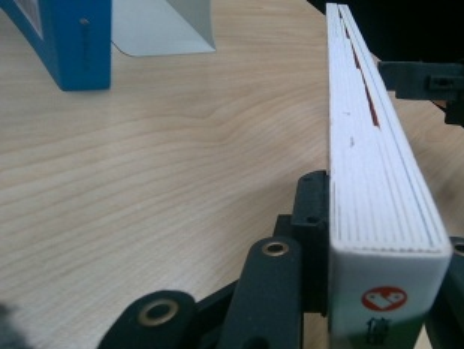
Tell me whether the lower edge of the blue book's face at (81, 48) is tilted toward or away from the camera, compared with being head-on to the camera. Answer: Away from the camera
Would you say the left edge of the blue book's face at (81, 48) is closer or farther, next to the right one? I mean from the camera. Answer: Closer
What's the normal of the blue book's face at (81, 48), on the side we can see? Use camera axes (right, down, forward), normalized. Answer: x=0.50, y=0.72, z=-0.49
